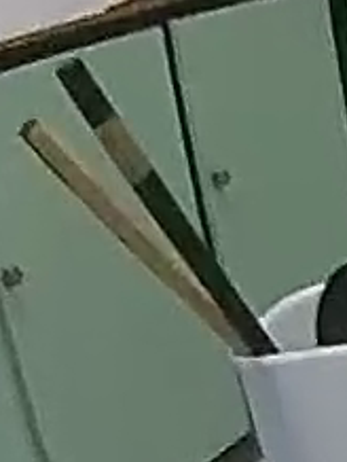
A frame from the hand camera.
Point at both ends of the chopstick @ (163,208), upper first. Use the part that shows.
(64,59) and (267,356)
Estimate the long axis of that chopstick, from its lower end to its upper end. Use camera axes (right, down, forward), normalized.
[-0.56, -0.76, -0.34]
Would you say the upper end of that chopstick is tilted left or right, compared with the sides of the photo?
left
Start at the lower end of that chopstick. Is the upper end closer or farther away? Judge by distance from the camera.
closer
